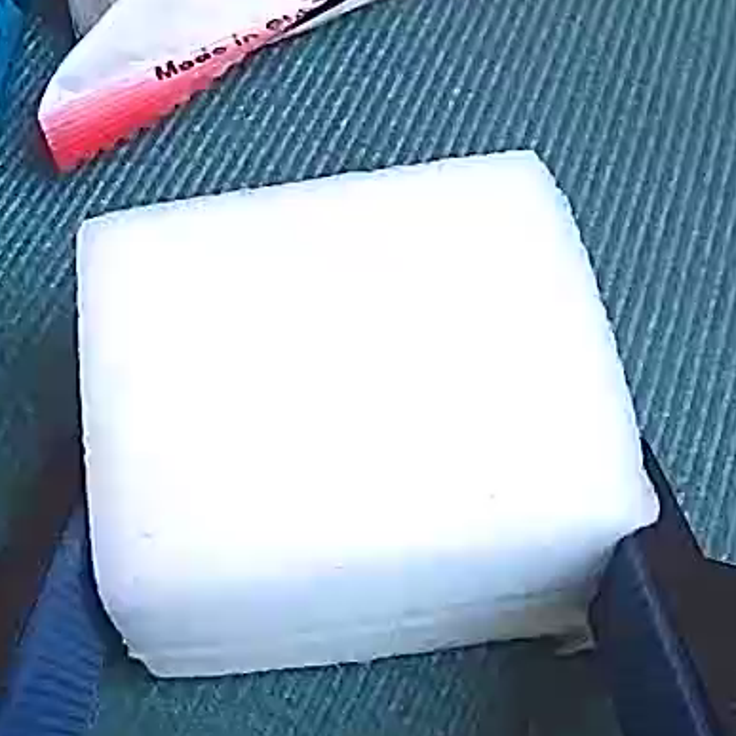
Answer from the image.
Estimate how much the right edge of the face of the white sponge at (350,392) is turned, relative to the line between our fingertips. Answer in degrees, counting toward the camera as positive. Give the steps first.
Normal (right, down, forward): (-0.05, -0.47, -0.88)
Line between the fingertips: (1.00, 0.00, 0.02)
Result: 4

